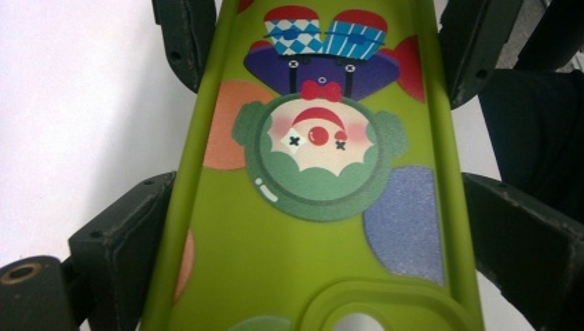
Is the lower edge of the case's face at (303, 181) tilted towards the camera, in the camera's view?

Yes

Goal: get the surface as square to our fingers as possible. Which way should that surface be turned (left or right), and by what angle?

Turn it 1° right

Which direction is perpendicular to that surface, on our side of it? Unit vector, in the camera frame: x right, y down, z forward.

(-0.01, -0.38, -0.93)

